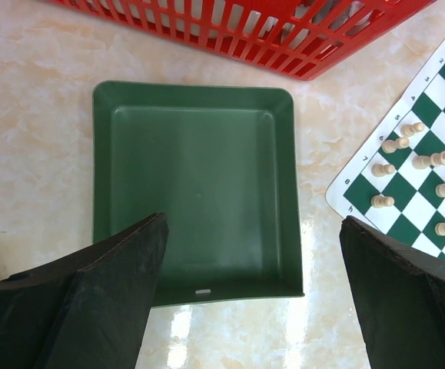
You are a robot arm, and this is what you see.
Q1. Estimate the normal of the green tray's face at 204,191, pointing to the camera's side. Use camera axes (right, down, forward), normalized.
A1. x=0.11, y=-0.08, z=-0.99

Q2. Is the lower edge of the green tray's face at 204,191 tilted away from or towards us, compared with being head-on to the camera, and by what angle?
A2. Towards by 4°.

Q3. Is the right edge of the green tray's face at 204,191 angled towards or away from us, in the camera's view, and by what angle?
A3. Away by 3°.

